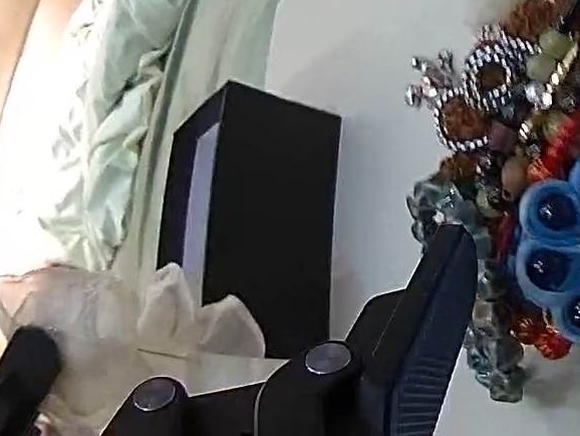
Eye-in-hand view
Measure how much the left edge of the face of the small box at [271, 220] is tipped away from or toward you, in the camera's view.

Toward by 23 degrees

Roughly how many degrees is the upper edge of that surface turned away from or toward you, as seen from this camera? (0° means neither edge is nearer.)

Away by 7 degrees

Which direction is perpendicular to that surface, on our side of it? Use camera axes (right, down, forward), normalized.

(0.41, -0.11, -0.91)

